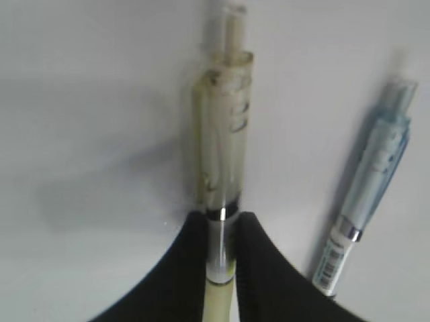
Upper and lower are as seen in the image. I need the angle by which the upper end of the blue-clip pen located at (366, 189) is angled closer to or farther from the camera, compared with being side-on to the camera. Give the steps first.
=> Ends: upper (413, 81); lower (320, 292)
Axis, lower to upper (right, down, forward): (0.19, -0.88, -0.43)
Result: closer by 25°
